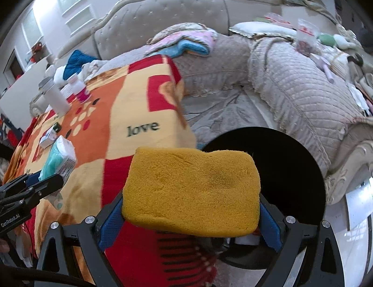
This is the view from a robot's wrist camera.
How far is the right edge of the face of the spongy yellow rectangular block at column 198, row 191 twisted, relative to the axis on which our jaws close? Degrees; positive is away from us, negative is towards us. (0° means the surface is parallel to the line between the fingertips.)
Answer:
-3
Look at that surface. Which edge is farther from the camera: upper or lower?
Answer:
Upper
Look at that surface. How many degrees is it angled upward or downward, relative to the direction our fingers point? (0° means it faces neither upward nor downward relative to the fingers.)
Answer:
45 degrees up
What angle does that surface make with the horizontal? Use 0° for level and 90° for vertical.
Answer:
9 degrees
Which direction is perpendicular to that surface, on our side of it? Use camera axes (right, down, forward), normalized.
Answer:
x=-0.05, y=-0.53, z=-0.84
